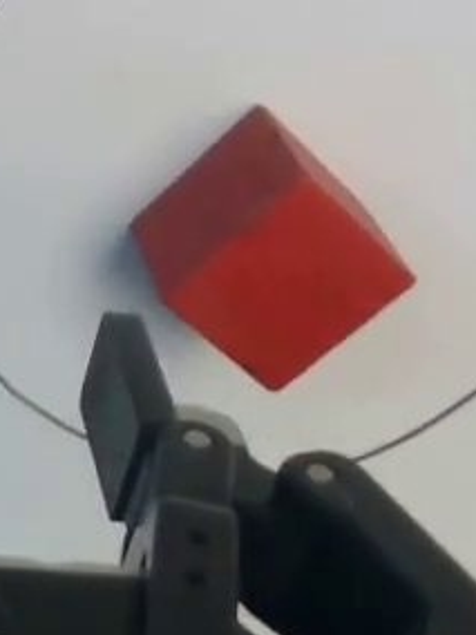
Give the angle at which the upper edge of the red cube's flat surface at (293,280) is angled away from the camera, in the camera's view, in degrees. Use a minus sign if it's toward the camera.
-32
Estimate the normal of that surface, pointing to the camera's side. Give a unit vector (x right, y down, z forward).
[0.15, 0.54, -0.83]
